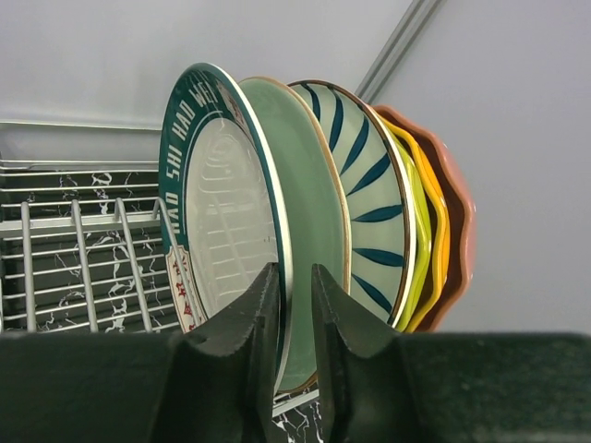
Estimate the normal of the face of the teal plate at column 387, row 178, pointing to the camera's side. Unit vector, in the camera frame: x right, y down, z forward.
(-0.79, 0.03, -0.61)
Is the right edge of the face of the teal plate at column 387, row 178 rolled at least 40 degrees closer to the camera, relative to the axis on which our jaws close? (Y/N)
Y
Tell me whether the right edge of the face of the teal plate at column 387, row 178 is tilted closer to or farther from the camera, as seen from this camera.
Closer.
